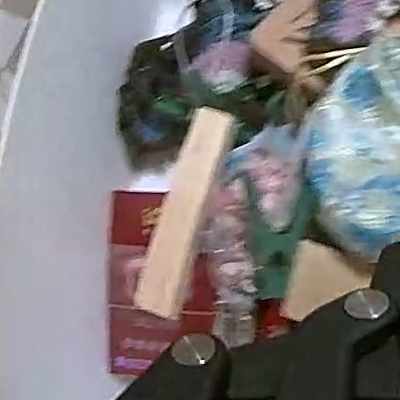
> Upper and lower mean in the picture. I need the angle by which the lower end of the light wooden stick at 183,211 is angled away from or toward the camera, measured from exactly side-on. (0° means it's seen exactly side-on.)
8° toward the camera.
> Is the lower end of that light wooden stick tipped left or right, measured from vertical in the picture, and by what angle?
17° left.
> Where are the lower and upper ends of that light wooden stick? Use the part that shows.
155,315 and 218,109
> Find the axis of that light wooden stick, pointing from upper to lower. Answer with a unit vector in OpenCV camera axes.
x=-0.33, y=0.93, z=-0.16
